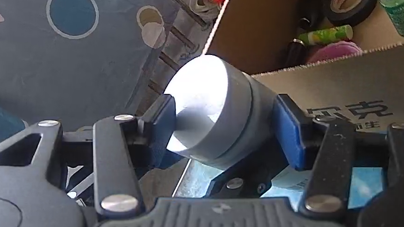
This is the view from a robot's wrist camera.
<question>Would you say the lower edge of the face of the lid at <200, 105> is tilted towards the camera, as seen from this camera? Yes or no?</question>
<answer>Yes</answer>
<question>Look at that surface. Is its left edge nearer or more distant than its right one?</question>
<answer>More distant</answer>
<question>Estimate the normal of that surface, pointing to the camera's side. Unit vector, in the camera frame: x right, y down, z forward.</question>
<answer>x=-0.67, y=-0.35, z=-0.65</answer>
